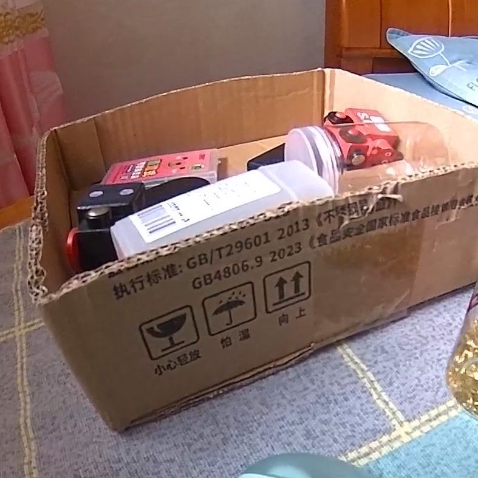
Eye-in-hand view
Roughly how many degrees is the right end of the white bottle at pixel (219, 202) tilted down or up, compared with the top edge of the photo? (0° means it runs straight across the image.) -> 20° up
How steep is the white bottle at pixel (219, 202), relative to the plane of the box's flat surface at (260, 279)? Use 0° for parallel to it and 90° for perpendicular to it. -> 4°
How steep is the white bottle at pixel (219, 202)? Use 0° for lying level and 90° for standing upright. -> 2°
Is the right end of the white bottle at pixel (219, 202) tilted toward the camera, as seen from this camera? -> no
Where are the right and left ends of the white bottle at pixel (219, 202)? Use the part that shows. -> (327, 168) and (114, 245)
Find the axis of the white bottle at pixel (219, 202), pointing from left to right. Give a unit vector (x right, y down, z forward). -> x=0.89, y=-0.34, z=0.31
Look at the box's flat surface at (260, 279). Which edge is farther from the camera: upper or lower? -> the lower edge
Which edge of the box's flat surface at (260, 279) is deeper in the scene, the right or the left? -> the right edge
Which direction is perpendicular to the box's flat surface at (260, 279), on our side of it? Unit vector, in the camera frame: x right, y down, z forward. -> x=0.39, y=0.45, z=-0.80
